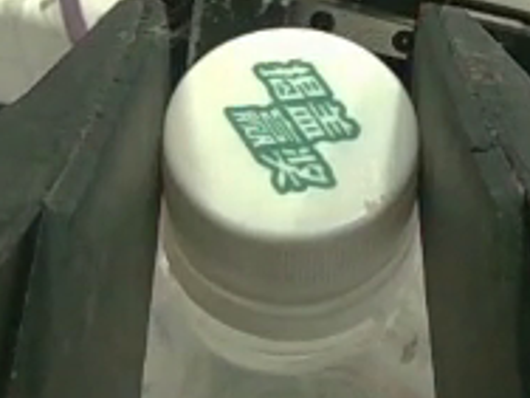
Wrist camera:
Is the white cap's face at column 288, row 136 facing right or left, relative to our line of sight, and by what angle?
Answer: Right by 2°.
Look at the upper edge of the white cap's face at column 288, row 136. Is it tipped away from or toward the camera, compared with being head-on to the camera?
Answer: Away from the camera.
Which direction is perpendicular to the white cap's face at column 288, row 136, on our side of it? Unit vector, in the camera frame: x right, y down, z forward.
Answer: [0.02, -0.50, -0.87]
